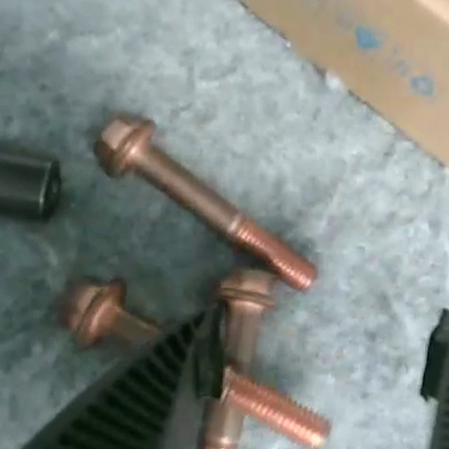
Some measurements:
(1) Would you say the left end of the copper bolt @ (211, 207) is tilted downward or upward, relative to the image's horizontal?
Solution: Upward
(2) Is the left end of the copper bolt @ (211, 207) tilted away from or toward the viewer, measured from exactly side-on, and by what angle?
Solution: Away from the viewer by 4°
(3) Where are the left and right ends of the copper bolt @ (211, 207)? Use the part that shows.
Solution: (104, 130) and (313, 281)
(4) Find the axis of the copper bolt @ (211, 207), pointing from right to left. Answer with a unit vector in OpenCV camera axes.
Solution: (-0.81, -0.59, 0.02)
